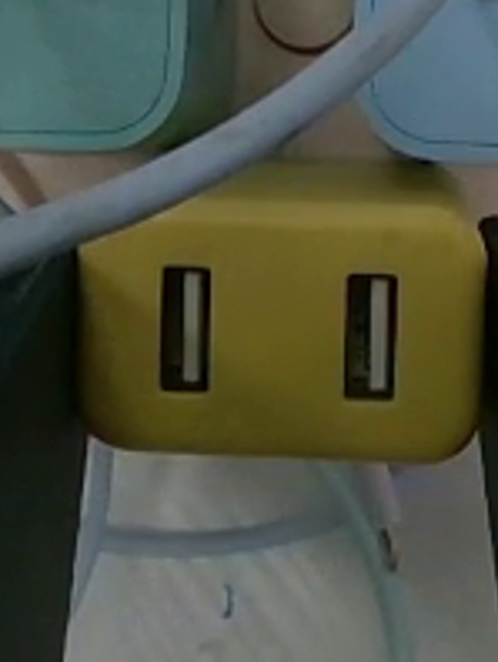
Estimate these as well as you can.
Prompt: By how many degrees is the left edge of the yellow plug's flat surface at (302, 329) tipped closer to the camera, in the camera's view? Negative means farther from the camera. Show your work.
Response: Normal (right, down, forward): (-0.04, 0.18, -0.98)
Result: 0

